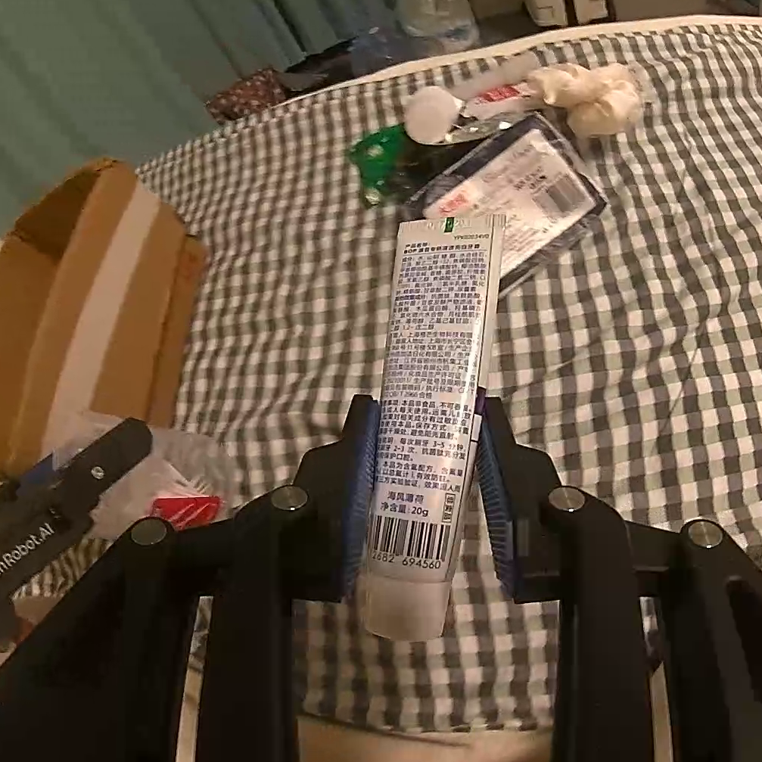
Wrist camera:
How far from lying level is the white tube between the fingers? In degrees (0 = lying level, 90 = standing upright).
7 degrees
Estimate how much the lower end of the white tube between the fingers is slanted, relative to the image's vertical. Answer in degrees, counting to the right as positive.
-7
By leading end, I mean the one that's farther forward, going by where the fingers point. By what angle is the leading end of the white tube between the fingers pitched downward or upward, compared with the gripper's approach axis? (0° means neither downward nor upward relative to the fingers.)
54 degrees upward
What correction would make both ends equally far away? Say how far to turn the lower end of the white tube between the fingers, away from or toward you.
turn it 6 degrees away from me
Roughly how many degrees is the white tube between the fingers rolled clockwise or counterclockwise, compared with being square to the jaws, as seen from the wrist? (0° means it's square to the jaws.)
8 degrees clockwise
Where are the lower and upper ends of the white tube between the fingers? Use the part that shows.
(x=401, y=639) and (x=450, y=209)
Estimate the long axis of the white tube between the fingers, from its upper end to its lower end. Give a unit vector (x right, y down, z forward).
x=-0.14, y=0.98, z=-0.16
